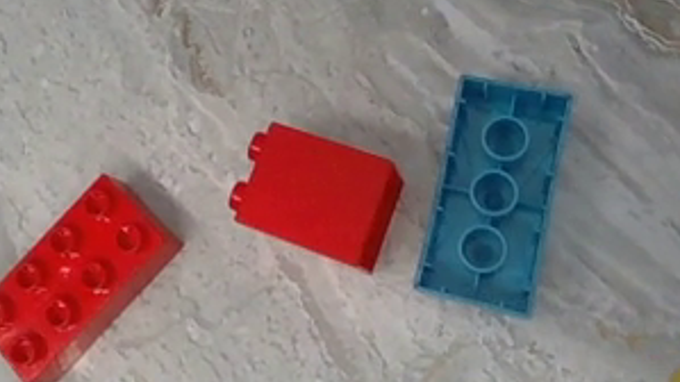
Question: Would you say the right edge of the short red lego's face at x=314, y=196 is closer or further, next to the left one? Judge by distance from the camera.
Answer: closer

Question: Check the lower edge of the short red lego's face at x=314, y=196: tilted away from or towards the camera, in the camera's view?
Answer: towards

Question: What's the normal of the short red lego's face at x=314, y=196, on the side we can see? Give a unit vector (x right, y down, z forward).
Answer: (-0.16, -0.16, -0.97)

